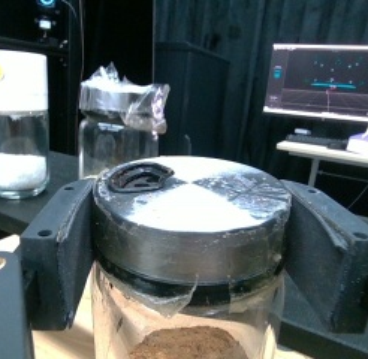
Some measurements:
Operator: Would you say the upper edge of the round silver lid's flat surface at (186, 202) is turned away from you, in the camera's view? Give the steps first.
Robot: Normal (right, down, forward): (0.05, -0.92, -0.38)
Result: yes
